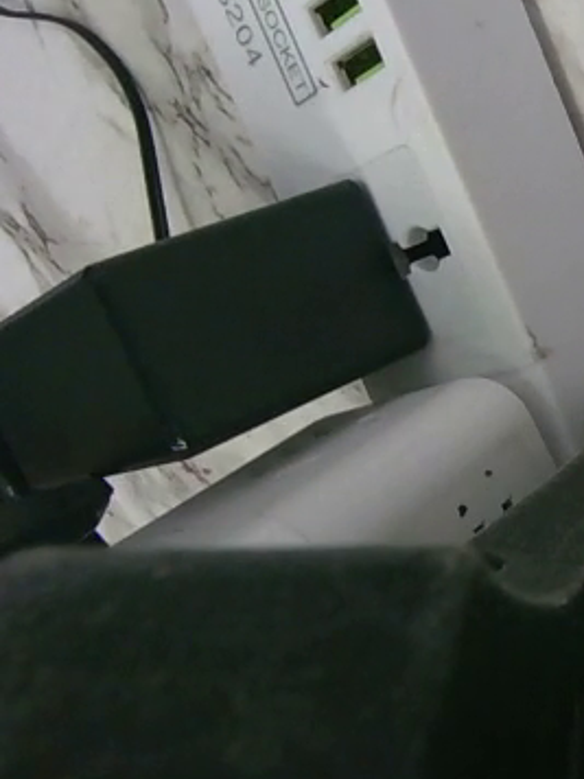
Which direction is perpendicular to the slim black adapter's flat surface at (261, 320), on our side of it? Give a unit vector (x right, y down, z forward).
[0.39, -0.13, -0.91]
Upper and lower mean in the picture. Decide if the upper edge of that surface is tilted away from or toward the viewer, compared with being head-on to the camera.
away
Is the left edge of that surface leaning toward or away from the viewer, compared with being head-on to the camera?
toward
